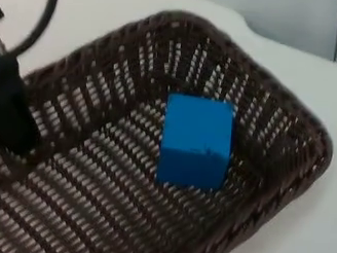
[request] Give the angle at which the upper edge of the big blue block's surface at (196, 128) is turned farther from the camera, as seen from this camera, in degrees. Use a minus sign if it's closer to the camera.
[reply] 43
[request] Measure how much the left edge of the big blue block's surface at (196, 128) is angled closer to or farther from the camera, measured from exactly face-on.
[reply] 0°
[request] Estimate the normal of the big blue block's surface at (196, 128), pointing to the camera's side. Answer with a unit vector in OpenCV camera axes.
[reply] [-0.04, -0.68, -0.73]
